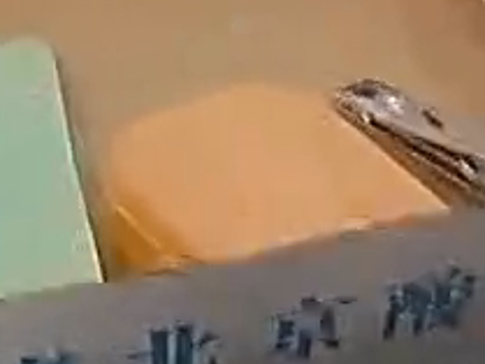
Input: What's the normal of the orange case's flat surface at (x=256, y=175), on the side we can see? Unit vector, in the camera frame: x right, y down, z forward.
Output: [0.00, -0.80, -0.60]
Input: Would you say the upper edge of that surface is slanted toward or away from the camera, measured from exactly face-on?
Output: Away from the camera.
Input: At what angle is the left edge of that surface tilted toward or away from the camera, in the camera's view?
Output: 0 degrees.
